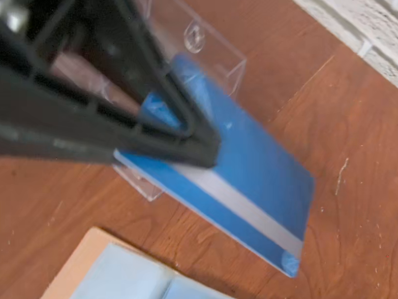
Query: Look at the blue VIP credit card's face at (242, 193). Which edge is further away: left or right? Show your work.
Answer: Normal (right, down, forward): [0.48, -0.44, -0.76]
Result: right
